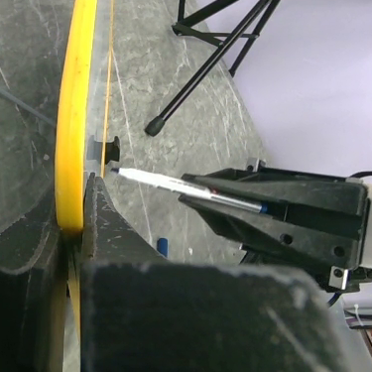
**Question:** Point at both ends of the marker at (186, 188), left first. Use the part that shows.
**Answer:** (112, 168) and (266, 210)

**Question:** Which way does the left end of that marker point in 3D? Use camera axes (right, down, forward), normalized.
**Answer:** x=-0.85, y=-0.23, z=-0.48

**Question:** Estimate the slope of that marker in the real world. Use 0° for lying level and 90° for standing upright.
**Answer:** 23 degrees.

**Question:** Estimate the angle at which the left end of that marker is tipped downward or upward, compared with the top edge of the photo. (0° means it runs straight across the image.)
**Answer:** 15 degrees up.

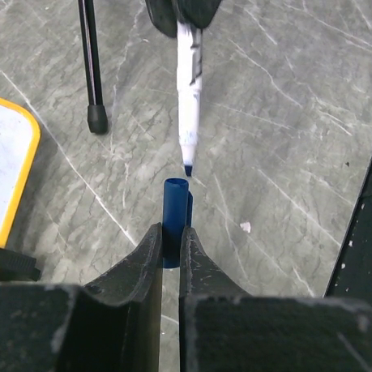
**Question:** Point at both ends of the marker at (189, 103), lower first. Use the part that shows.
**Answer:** (188, 176) and (190, 22)

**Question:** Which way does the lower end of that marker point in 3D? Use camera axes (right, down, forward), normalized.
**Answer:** x=-0.01, y=0.97, z=0.23

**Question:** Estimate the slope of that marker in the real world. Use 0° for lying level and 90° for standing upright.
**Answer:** 45 degrees.

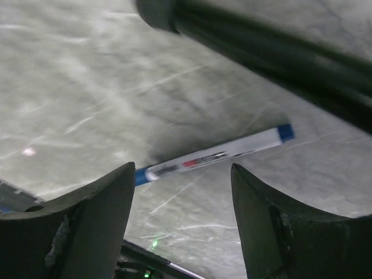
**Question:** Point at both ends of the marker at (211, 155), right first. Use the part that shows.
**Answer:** (293, 132) and (133, 178)

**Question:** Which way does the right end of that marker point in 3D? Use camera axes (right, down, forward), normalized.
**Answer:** x=0.84, y=-0.29, z=-0.46

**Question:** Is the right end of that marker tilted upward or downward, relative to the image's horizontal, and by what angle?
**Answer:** 16 degrees up.

